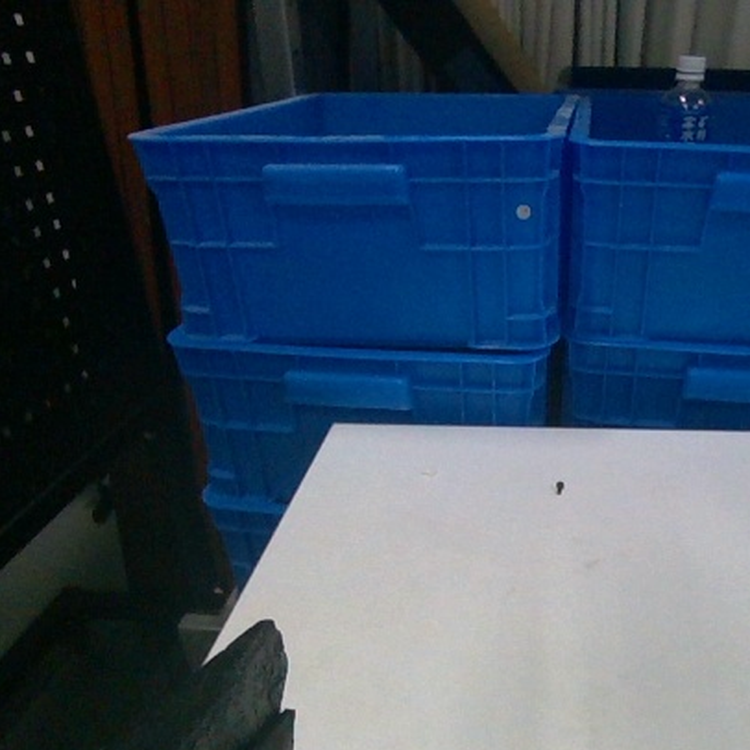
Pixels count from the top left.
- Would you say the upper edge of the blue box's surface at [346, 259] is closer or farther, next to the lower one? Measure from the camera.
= Closer
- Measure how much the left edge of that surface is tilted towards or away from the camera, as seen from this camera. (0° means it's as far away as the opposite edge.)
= 18 degrees away
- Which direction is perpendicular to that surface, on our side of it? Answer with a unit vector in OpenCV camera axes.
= [-0.26, 0.44, -0.86]
